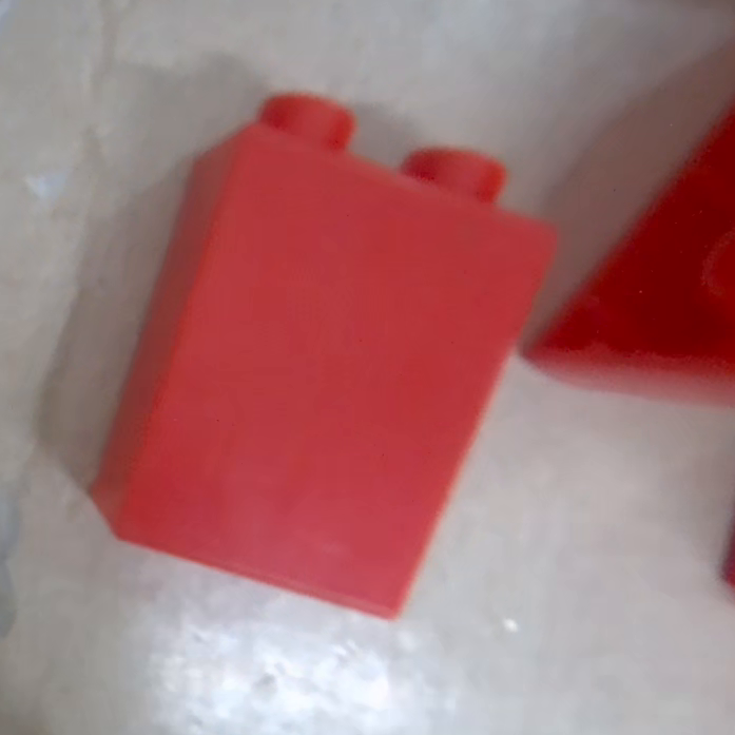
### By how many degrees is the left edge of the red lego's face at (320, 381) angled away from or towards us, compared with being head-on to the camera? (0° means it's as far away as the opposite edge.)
25° towards us.

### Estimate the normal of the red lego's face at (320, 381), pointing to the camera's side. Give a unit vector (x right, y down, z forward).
x=0.46, y=0.09, z=-0.88

